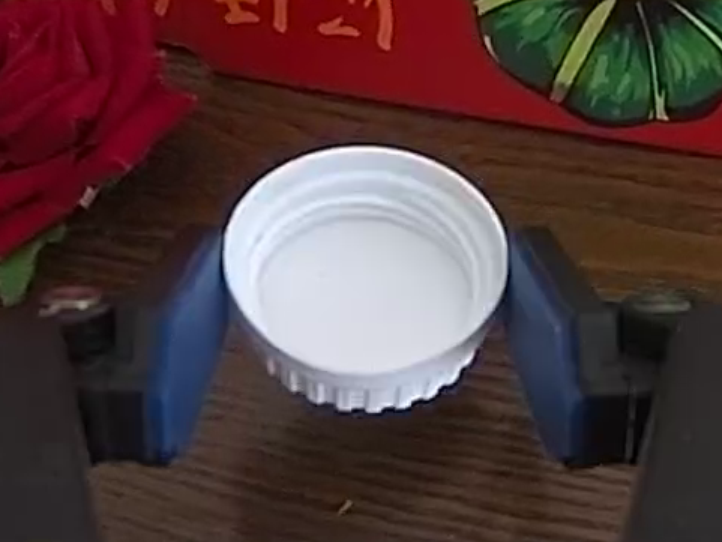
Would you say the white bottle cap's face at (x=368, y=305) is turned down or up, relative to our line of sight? up
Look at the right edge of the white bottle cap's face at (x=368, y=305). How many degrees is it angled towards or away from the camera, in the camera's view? 3 deg towards the camera
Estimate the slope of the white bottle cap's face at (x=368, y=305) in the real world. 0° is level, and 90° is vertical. 5 deg
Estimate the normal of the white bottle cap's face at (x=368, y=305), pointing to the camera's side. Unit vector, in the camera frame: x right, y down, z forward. x=-0.04, y=-0.63, z=-0.77
